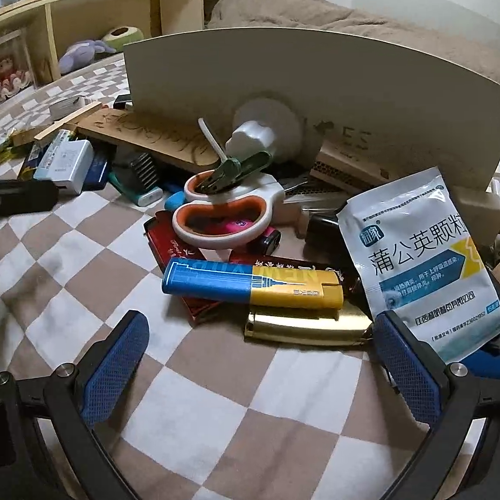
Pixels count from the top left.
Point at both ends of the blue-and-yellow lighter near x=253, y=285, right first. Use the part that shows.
x=343, y=291 and x=163, y=275
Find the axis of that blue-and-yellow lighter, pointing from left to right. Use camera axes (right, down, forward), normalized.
[1.00, 0.09, -0.04]
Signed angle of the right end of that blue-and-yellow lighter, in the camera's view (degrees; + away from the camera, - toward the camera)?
-1
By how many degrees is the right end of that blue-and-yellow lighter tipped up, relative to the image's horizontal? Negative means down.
-5
